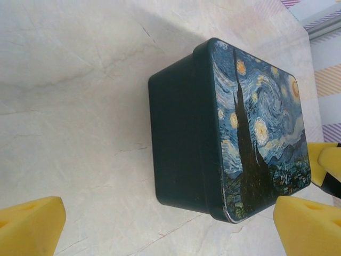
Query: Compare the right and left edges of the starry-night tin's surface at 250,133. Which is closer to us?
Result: left
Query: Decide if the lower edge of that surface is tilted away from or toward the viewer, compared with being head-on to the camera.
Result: toward
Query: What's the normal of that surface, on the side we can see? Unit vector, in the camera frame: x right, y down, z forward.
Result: (0.65, -0.14, -0.75)
